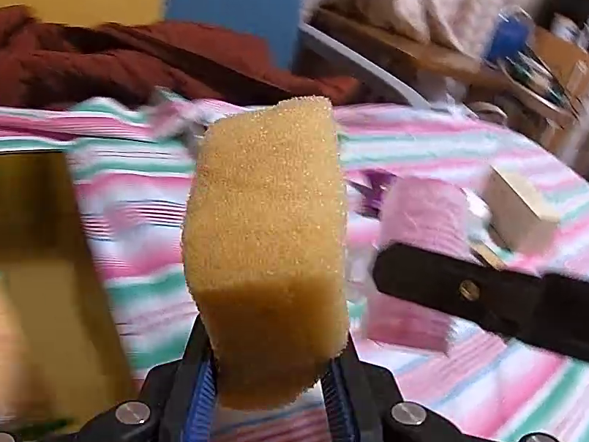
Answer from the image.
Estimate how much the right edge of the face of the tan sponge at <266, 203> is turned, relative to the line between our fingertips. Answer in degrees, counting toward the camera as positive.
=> 4
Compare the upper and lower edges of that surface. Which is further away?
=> upper
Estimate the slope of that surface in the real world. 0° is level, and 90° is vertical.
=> 23 deg
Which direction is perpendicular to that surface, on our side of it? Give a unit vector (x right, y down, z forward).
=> [-0.02, -0.65, -0.76]
